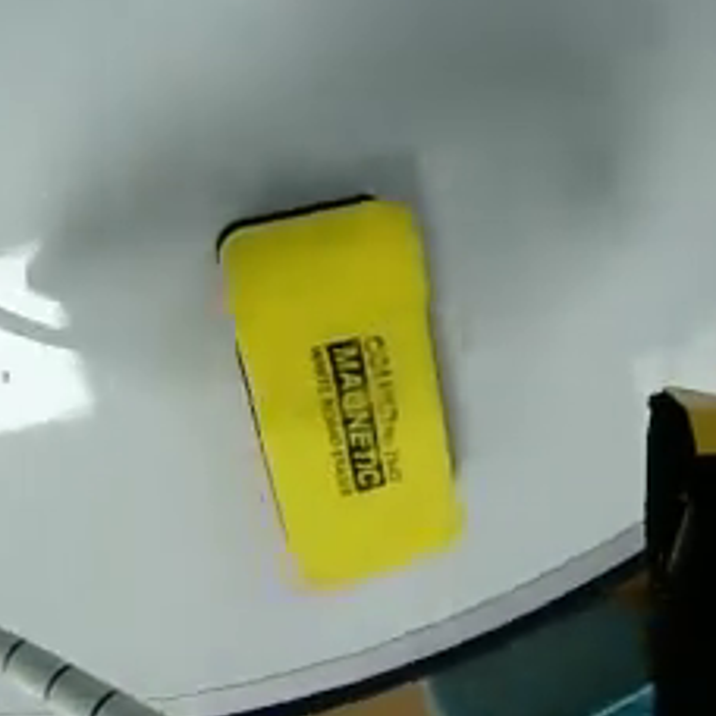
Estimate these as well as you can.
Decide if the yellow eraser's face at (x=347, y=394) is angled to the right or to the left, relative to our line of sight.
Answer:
Right
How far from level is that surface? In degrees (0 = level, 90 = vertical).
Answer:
3 degrees
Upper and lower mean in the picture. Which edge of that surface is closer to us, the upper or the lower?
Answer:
Upper
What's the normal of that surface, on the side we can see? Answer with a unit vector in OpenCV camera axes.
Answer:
[0.24, 0.27, -0.93]
